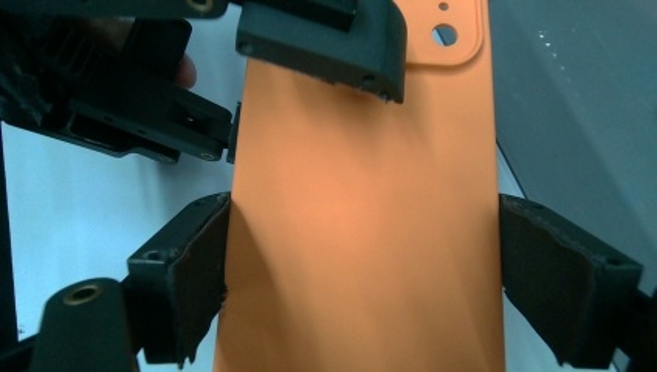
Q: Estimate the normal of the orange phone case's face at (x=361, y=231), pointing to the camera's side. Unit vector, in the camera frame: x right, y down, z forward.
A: x=-0.01, y=-0.17, z=-0.99
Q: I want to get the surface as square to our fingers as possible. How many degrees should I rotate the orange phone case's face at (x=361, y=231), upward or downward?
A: turn it 28° downward
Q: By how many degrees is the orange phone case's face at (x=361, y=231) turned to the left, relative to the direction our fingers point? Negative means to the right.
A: 1
